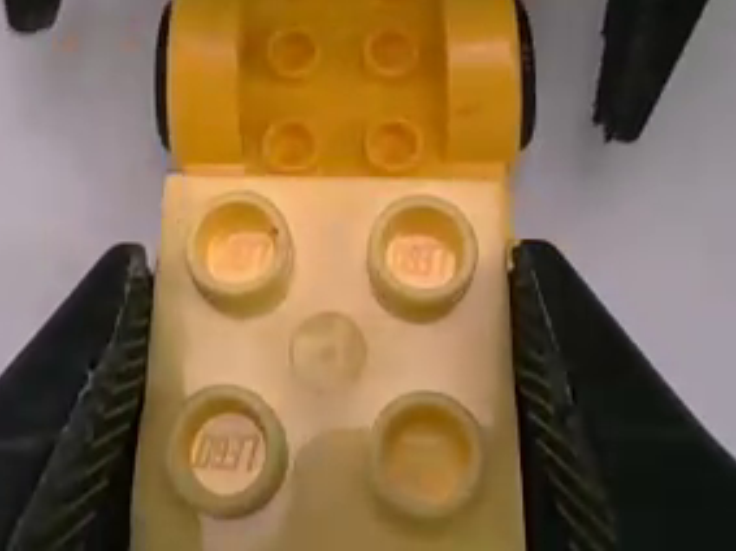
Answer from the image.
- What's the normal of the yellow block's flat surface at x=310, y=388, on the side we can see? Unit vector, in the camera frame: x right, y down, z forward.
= [0.01, -0.24, -0.97]
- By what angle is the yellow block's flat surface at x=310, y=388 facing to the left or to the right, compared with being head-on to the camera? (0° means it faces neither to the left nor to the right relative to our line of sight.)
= To the left by 2°.
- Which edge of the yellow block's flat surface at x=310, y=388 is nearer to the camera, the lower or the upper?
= The lower edge.
